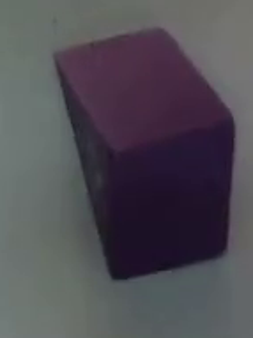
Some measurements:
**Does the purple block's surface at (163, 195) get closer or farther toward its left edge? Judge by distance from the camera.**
Closer

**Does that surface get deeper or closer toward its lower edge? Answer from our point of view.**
Deeper

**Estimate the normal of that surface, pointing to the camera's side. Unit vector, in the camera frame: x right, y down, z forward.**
[0.30, 0.72, -0.62]

